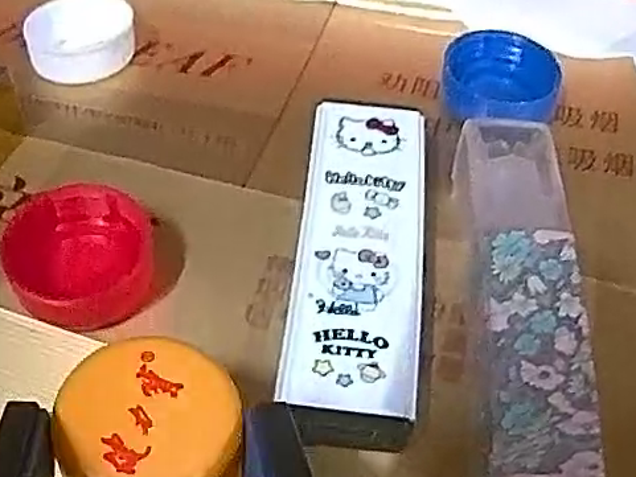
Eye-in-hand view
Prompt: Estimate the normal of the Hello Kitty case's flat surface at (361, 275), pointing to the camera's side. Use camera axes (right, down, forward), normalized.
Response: (0.01, -0.62, -0.79)

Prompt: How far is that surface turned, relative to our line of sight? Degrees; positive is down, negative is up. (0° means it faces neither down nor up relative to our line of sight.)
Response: -35

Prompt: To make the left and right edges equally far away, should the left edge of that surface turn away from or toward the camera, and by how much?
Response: Turn it 4 deg away from the camera.

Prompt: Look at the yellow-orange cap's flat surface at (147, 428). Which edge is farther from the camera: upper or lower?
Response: The upper edge.

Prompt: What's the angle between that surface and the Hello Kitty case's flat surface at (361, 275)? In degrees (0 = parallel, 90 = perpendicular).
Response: 7 deg.

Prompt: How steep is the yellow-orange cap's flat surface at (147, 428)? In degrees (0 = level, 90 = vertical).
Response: 7 deg.

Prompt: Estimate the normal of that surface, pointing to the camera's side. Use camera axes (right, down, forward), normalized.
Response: (0.12, -0.58, -0.80)

